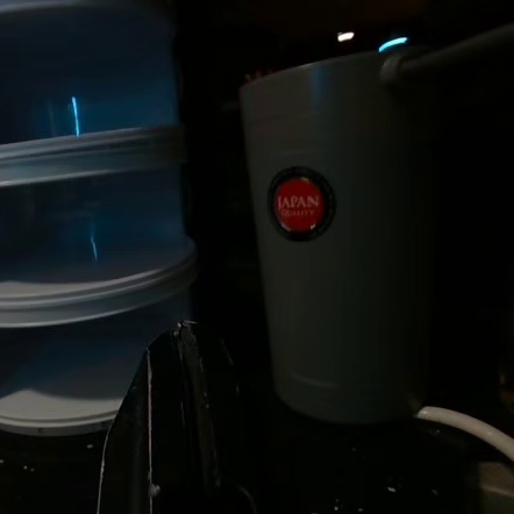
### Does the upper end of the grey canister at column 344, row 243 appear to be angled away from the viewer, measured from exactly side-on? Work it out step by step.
Ends: upper column 335, row 58; lower column 353, row 423
Axis, lower to upper (right, down, forward): (-0.10, -0.95, -0.28)
Result: no

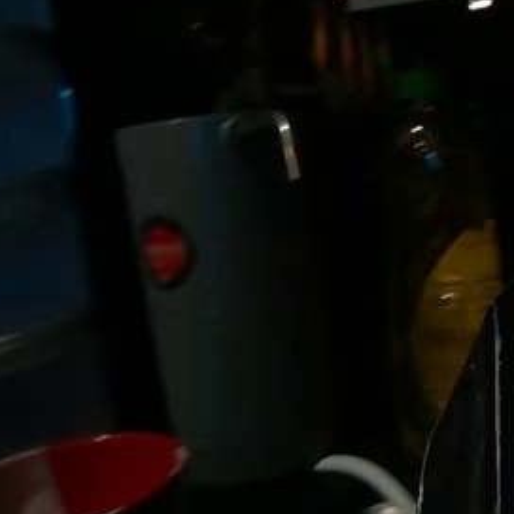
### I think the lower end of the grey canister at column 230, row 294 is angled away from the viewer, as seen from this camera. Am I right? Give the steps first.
Ends: lower column 261, row 480; upper column 201, row 115
Axis, upper to lower (right, down, forward): (0.16, 0.97, 0.18)
Result: yes

